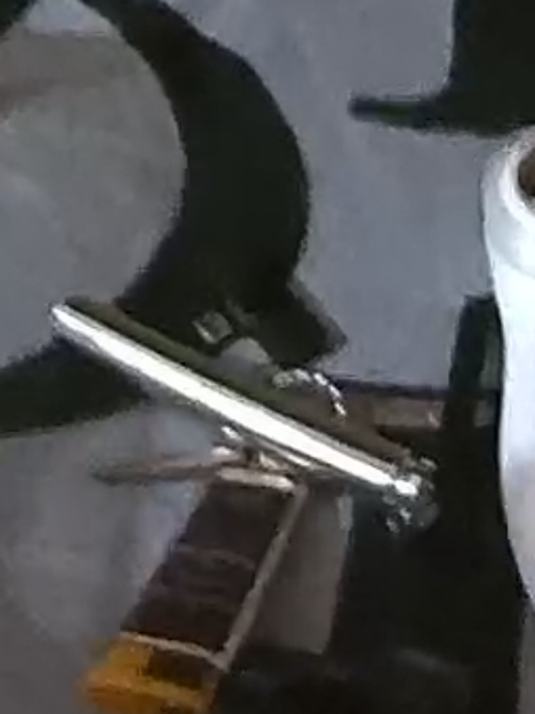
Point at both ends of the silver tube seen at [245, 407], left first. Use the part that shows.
[54, 308] and [440, 495]
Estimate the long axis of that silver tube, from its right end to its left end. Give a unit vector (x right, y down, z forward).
(-0.83, -0.41, 0.39)
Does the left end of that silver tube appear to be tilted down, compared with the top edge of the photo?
no
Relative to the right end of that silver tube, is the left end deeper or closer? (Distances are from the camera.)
deeper
